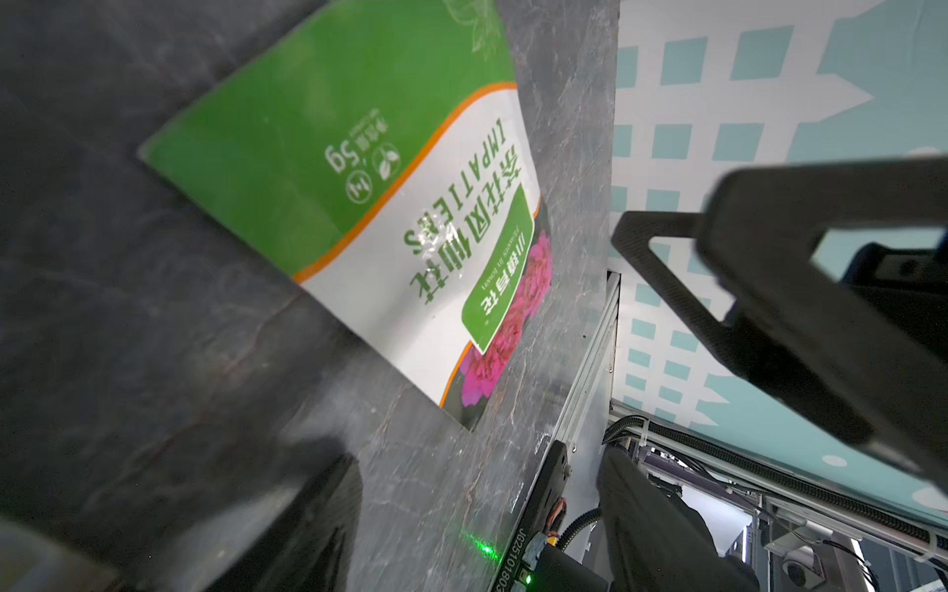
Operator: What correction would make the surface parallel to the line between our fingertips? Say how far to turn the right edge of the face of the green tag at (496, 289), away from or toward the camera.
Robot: turn it toward the camera by 55 deg
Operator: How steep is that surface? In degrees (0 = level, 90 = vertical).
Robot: 3 deg
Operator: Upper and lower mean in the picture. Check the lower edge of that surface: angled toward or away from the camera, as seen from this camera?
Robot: away from the camera
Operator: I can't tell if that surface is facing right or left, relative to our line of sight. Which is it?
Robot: right
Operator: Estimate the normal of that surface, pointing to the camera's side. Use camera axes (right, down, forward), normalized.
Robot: x=0.81, y=0.25, z=-0.53
